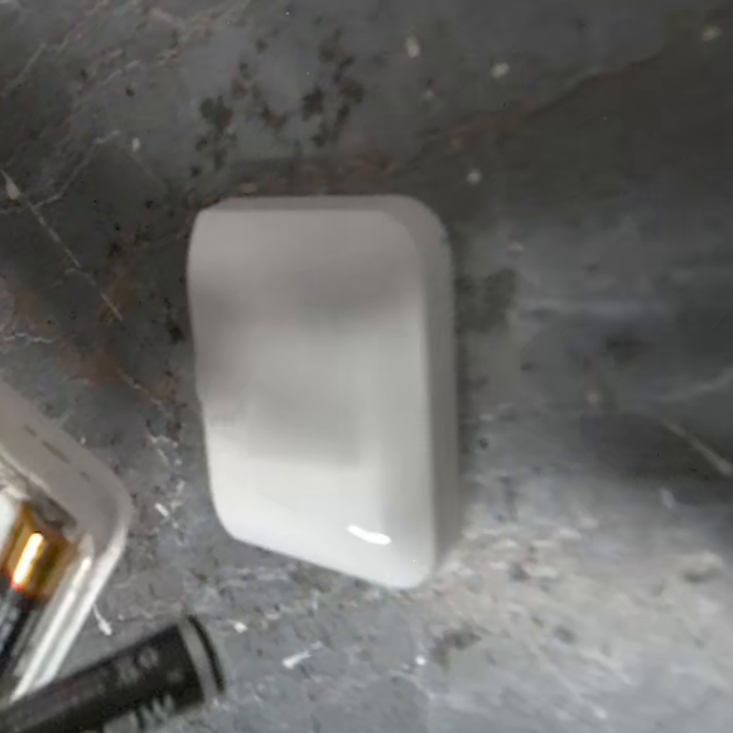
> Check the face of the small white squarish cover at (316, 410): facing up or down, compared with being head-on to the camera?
Down.
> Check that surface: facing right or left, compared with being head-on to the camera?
Left.
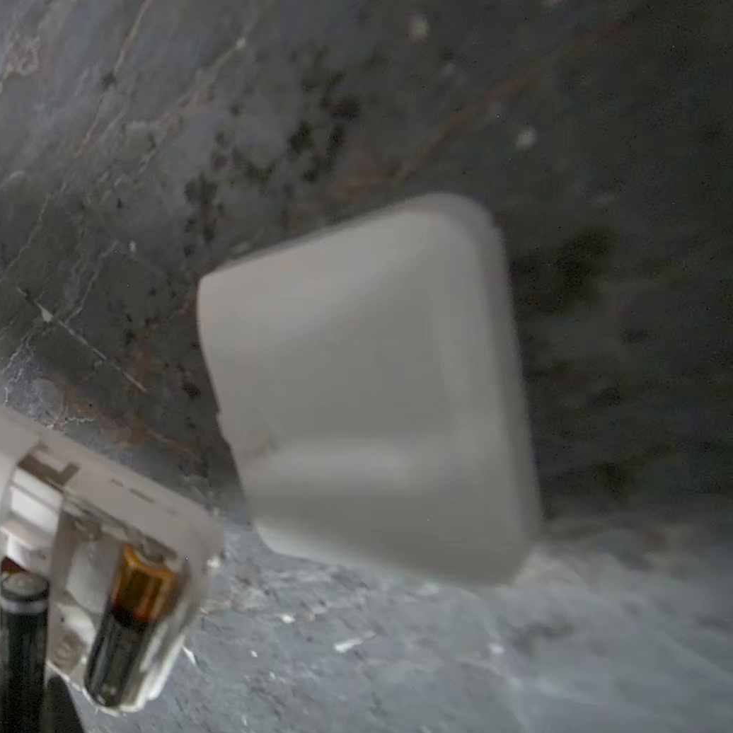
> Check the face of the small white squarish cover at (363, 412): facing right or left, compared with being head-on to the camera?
Left.
